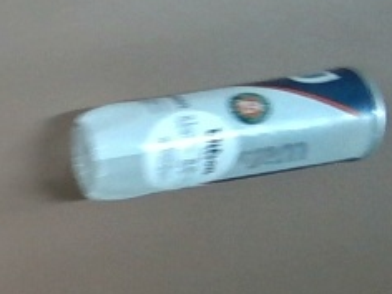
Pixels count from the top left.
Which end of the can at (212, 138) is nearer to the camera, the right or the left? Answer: Left.
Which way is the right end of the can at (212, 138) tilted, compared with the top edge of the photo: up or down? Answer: Up.
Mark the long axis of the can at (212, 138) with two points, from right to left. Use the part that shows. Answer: (384, 103) and (71, 165)
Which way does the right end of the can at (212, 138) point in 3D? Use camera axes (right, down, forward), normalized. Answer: x=0.90, y=-0.17, z=0.40
